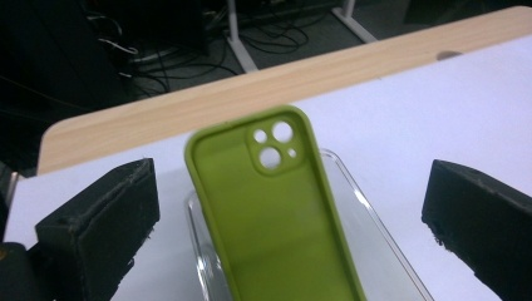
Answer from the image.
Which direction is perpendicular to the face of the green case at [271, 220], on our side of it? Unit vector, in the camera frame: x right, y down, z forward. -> (0.16, -0.08, -0.98)
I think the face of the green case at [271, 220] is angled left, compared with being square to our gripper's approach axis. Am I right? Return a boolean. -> false
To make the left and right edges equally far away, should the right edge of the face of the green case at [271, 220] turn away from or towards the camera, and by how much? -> turn it towards the camera by 10°
